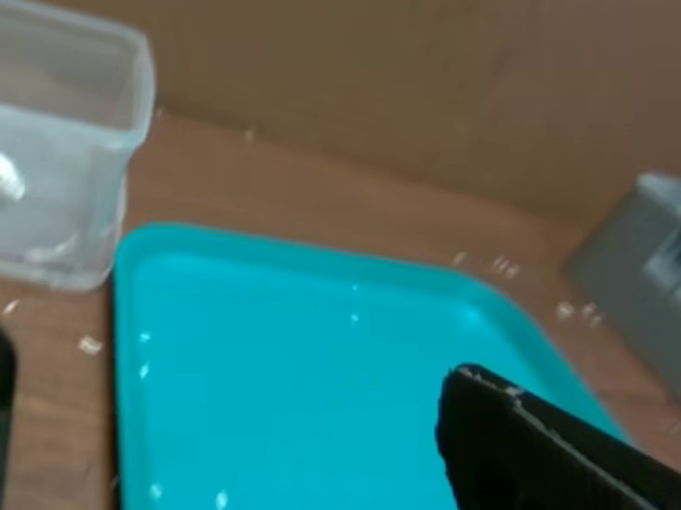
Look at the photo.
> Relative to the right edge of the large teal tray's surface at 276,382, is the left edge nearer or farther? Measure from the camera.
Nearer.
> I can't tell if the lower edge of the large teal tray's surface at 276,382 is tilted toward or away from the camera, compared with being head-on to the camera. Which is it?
Toward the camera.
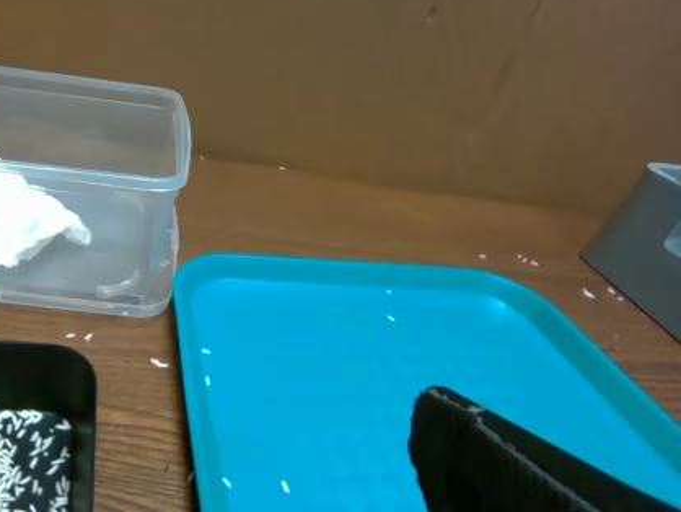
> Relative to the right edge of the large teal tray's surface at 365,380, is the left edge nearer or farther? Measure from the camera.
Nearer.
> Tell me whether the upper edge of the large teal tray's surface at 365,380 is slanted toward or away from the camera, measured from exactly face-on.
Away from the camera.
